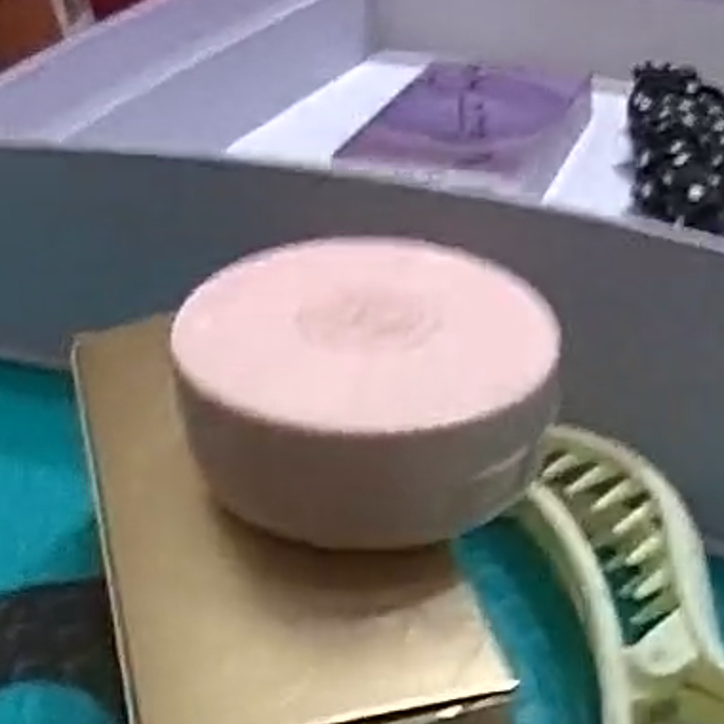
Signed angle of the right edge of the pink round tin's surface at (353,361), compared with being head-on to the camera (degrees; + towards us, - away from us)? 3
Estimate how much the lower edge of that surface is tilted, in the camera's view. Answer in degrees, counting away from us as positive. -55
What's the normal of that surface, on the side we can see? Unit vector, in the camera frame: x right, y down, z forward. (-0.03, -0.82, -0.57)
